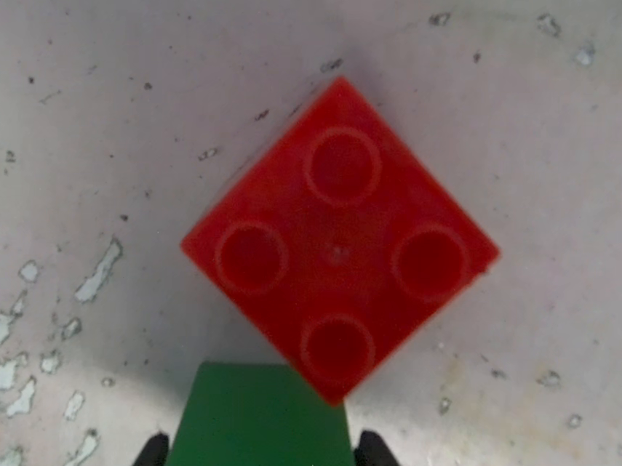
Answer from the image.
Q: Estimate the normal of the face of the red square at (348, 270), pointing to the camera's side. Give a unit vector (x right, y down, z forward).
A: (-0.02, 0.19, -0.98)
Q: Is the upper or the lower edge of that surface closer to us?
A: the upper edge
